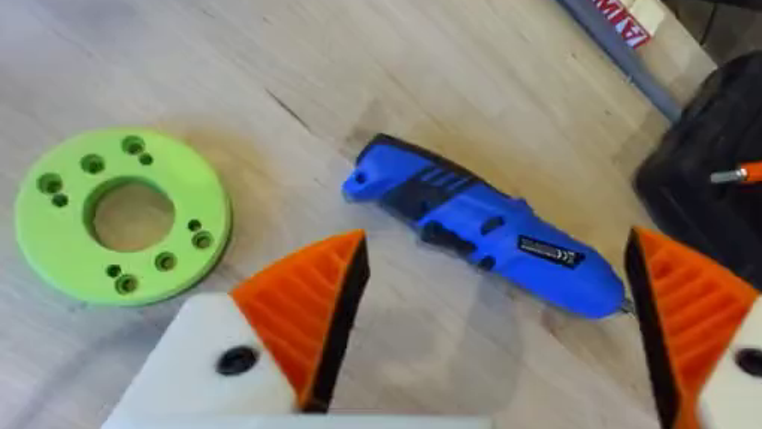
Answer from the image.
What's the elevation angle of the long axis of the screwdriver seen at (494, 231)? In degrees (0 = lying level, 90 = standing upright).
7°
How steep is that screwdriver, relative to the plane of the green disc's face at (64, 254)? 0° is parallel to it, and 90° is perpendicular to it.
7°
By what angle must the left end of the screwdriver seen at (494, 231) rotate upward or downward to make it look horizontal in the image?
turn it 31° down
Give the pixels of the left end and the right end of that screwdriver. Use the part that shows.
(360, 151) and (631, 313)
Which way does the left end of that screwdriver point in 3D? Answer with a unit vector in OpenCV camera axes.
[-0.86, -0.50, -0.05]
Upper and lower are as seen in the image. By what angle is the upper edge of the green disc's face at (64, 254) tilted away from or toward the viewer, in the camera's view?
6° away
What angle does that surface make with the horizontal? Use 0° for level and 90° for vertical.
0°
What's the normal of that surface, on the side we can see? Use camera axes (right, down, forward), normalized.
[0.28, -0.16, -0.95]
